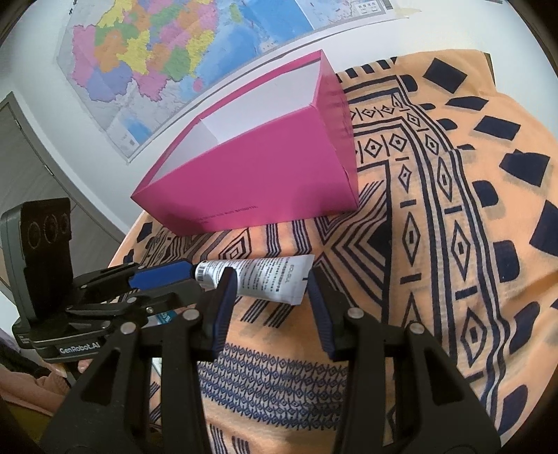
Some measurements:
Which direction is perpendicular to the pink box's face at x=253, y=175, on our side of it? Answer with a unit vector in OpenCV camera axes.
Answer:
x=-0.21, y=0.82, z=-0.53
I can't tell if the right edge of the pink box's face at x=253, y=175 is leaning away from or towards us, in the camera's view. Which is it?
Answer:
Towards us.
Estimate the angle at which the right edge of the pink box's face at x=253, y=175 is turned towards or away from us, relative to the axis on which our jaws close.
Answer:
Towards us by 13 degrees.
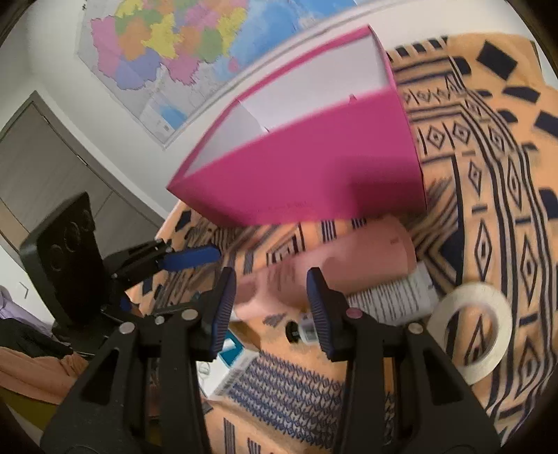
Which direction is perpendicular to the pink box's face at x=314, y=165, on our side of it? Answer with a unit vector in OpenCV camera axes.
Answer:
x=-0.31, y=0.86, z=-0.41
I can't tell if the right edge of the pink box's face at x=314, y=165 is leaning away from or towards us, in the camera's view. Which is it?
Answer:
Towards us.
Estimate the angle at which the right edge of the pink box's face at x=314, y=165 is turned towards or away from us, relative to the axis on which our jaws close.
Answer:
Towards us by 19 degrees.
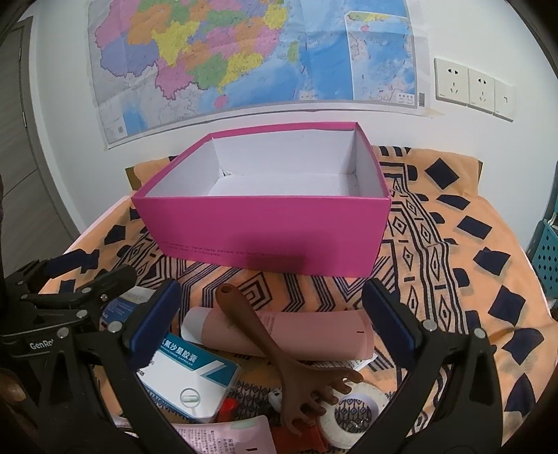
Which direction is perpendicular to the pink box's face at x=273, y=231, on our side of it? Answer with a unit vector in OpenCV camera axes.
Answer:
x=-0.20, y=0.67, z=-0.72
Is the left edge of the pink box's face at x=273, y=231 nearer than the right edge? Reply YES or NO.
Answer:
NO
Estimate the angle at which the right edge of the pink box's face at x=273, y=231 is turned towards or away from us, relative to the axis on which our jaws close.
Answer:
Towards us by 13 degrees.
